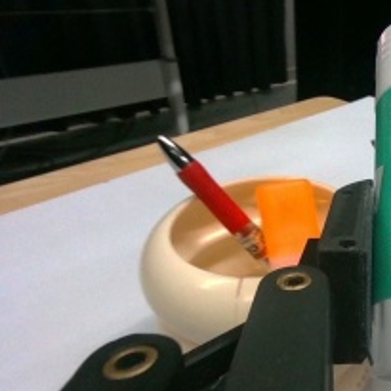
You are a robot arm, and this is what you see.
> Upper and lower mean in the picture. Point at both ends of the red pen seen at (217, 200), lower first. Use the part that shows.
(270, 259) and (159, 136)
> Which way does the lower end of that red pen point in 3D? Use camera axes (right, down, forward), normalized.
(0.64, 0.75, 0.16)
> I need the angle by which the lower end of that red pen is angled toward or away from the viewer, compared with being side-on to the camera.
12° away
